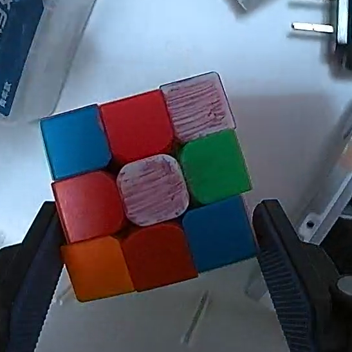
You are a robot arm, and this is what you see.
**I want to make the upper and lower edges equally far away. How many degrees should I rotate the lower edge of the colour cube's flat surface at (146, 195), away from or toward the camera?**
Turn it toward the camera by 6 degrees

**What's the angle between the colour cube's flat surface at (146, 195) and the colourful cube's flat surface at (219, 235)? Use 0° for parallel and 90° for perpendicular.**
3 degrees

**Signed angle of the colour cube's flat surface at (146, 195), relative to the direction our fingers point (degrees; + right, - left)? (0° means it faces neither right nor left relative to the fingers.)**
-2

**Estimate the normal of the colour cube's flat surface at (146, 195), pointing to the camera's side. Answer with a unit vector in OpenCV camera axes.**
x=0.01, y=0.05, z=-1.00

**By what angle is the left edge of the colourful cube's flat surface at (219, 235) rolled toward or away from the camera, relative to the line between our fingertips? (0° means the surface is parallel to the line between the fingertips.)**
Toward by 1 degree

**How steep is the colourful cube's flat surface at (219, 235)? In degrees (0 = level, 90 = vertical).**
23 degrees

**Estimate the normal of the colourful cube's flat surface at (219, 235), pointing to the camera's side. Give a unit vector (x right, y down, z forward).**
x=0.06, y=0.06, z=-1.00

